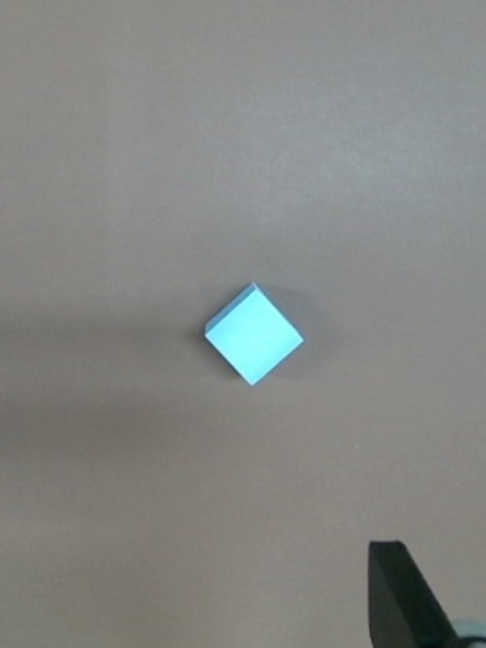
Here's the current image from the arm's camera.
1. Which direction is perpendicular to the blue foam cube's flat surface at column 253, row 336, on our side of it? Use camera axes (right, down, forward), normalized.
x=0.02, y=0.14, z=-0.99
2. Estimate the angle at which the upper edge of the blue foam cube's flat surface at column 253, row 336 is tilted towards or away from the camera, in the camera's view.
Towards by 9 degrees
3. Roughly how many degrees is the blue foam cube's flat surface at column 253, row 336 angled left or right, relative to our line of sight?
Right by 2 degrees
